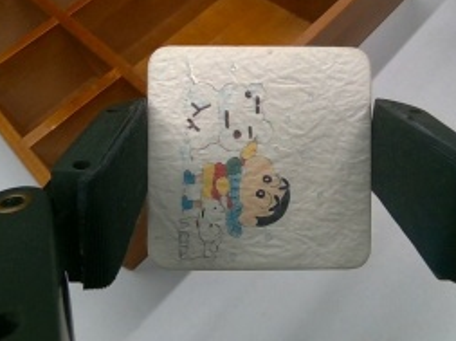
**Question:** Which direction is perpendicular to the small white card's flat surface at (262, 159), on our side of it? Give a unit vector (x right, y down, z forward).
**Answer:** (-0.01, 0.13, -0.99)

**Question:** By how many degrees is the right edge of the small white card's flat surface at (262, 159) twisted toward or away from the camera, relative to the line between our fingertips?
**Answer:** 0°

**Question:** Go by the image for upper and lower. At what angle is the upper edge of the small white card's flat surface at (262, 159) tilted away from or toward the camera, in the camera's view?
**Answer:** 6° toward

